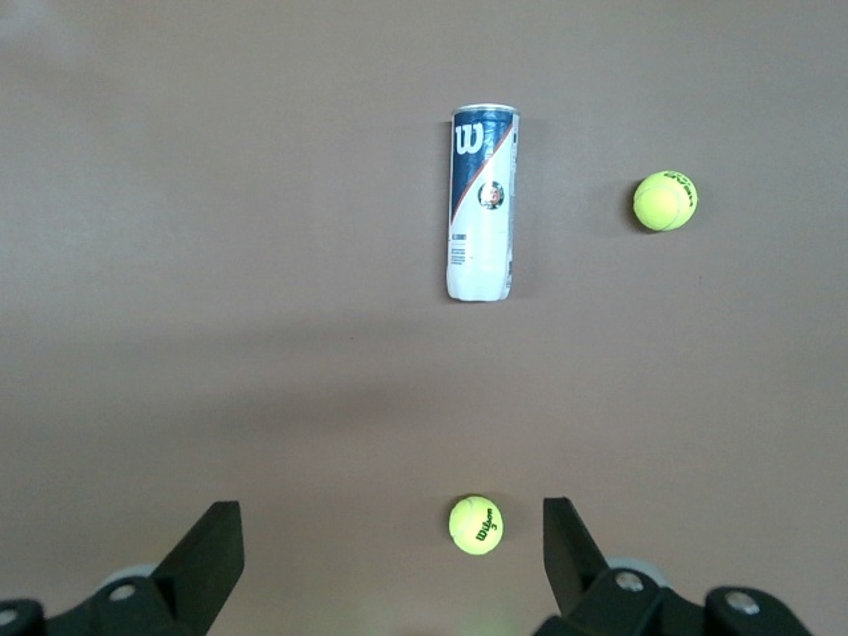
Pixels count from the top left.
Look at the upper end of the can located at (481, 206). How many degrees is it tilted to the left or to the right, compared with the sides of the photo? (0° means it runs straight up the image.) 2 degrees to the right
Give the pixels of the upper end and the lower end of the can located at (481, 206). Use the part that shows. (484, 103) and (478, 301)
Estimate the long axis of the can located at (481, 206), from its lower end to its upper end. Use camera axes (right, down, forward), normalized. (0.02, -0.99, -0.15)
